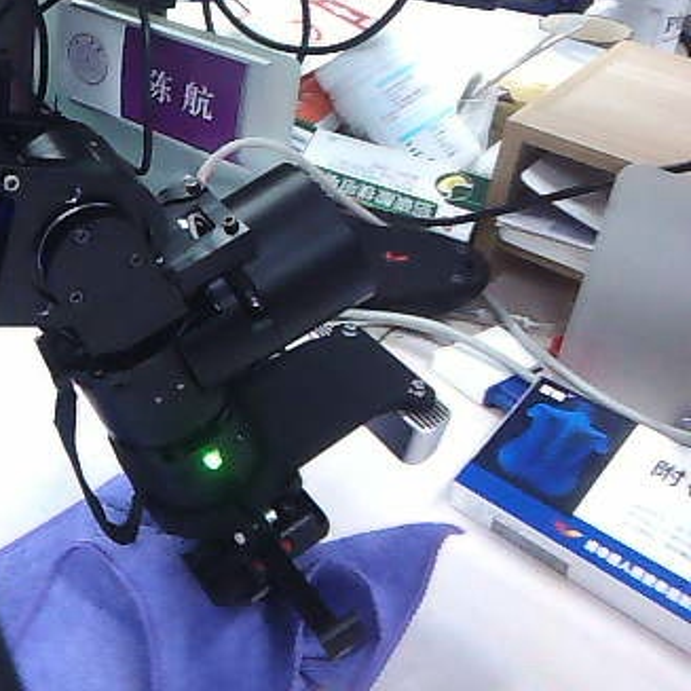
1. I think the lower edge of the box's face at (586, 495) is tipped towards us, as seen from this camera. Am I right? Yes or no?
yes
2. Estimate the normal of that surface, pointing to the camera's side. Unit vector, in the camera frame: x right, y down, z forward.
[0.03, -0.66, -0.75]
